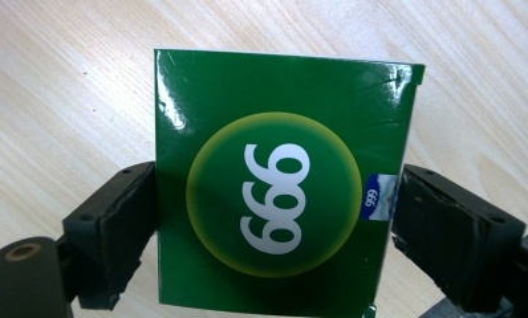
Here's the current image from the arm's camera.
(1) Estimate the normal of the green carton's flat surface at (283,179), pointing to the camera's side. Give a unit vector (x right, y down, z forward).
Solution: x=0.01, y=0.24, z=-0.97
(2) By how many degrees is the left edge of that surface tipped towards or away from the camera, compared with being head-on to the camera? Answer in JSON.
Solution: {"direction": "towards", "degrees": 4}
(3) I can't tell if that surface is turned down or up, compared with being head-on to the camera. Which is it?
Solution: down
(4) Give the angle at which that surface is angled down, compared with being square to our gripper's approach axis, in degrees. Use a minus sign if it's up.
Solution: -4
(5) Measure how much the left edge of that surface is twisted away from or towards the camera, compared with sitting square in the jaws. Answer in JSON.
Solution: {"direction": "away", "degrees": 3}
